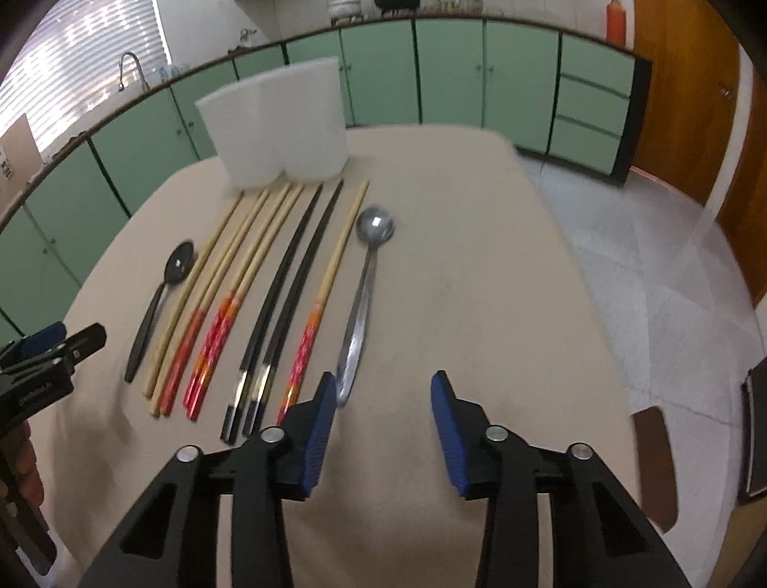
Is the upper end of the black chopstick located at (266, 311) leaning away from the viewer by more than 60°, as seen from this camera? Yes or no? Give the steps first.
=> Ends: upper (322, 185); lower (226, 443)
Axis, lower to upper (right, down, forward): [0.08, -0.77, 0.64]
Result: No.
